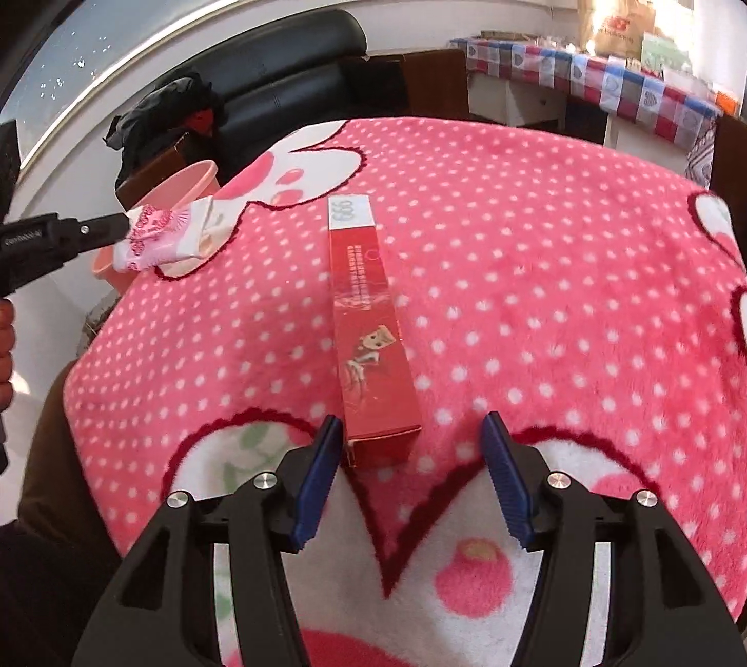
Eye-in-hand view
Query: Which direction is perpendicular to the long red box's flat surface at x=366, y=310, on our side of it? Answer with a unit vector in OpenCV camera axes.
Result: [-0.05, -0.60, -0.80]
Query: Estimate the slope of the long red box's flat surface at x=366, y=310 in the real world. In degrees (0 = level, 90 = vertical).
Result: 11°
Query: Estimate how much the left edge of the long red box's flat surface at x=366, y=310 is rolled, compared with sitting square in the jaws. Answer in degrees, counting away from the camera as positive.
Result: -2
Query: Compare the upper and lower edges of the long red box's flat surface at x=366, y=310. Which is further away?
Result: upper
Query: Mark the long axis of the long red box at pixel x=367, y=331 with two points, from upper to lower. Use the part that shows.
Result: x=348, y=195 and x=390, y=466
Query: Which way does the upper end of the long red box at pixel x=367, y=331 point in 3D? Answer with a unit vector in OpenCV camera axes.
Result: [-0.14, -0.79, 0.59]
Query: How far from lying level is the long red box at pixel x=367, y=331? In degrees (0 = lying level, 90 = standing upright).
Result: 0°
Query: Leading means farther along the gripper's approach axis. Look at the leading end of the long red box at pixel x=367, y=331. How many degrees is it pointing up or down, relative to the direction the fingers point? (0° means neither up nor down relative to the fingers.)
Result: up by 40°
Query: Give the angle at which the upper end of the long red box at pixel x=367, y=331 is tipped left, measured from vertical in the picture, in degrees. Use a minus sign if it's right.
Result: 9
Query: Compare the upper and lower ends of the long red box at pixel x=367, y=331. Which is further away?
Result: upper
